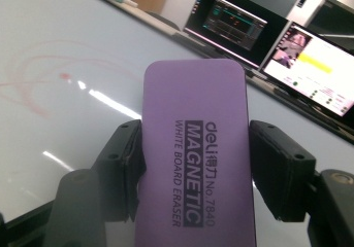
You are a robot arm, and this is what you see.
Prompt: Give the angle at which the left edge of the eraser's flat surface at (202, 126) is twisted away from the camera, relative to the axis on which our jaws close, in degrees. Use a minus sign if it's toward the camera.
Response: 1

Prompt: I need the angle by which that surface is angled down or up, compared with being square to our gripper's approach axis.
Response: 24° up

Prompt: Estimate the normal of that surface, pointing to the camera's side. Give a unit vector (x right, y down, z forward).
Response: x=0.00, y=-0.13, z=-0.99

